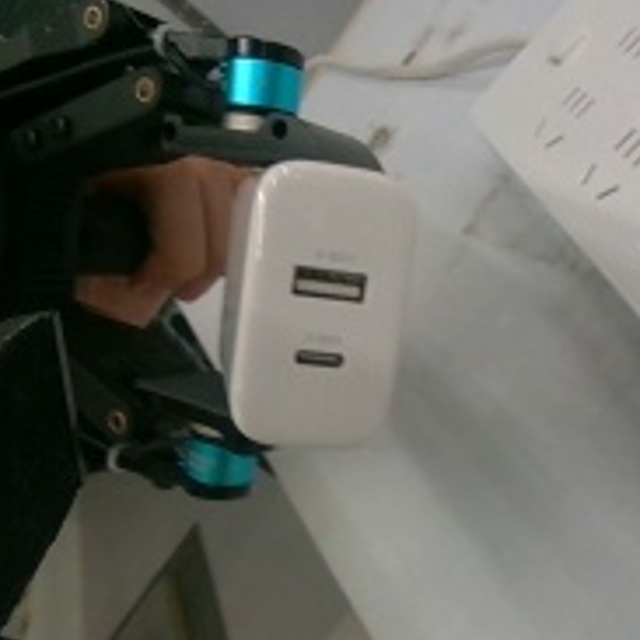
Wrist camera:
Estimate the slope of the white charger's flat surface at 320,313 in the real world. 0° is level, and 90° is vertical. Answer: 74 degrees.
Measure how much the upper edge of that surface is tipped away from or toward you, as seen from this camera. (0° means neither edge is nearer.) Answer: Toward by 7 degrees.
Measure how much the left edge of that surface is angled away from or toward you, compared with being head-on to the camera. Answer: Toward by 7 degrees.
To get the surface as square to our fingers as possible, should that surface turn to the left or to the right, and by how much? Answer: Turn it left by 9 degrees.
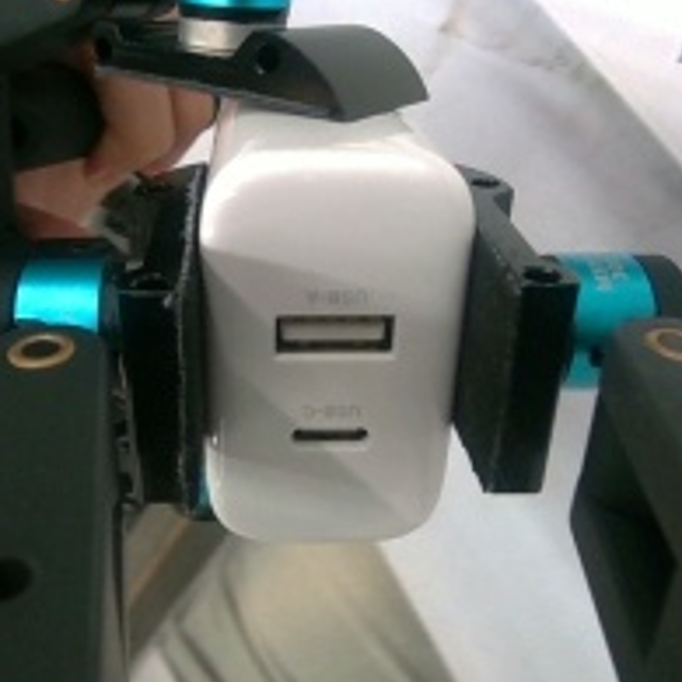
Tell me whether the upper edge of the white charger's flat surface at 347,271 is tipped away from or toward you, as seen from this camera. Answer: Toward.
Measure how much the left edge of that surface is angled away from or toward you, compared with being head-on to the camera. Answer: Toward by 7 degrees.
